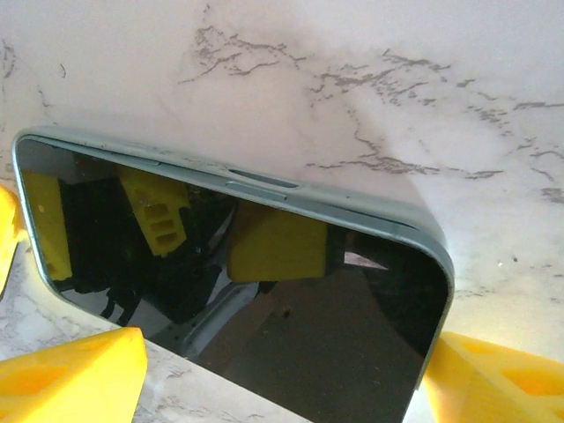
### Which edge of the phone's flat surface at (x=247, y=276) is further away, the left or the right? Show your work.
Normal (right, down, forward): [-0.36, 0.34, -0.87]
Result: the left edge

